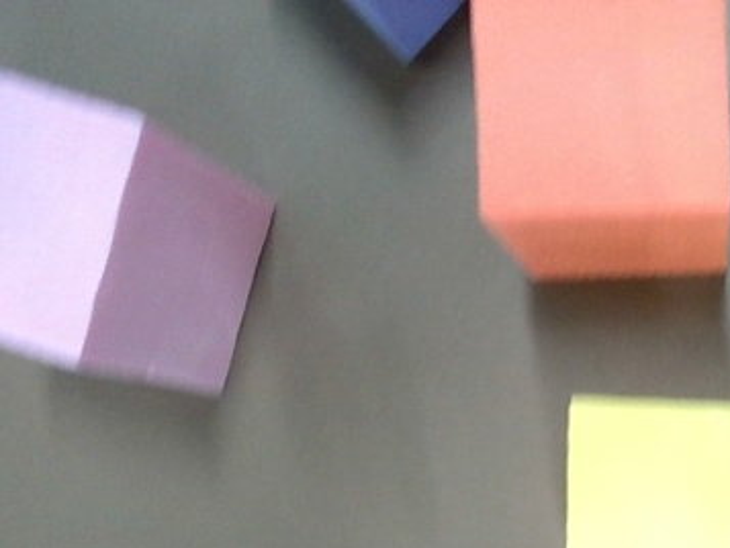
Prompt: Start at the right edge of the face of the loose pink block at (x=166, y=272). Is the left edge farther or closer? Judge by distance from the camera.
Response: Closer

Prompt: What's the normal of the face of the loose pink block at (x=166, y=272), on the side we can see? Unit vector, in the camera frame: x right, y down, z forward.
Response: x=0.87, y=0.24, z=-0.43

